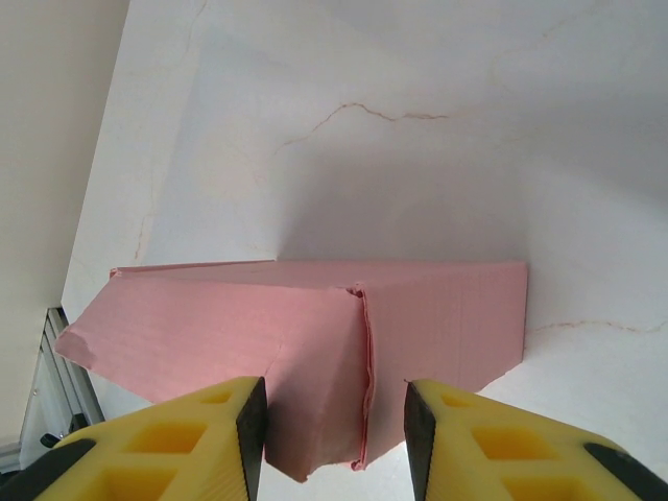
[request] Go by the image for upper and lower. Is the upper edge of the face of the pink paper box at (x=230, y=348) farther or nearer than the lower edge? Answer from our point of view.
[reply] farther
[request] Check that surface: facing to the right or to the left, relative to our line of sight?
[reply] to the left
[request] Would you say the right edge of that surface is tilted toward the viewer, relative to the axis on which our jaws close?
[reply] yes
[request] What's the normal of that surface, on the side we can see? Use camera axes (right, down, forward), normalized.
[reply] (-0.60, -0.41, -0.69)
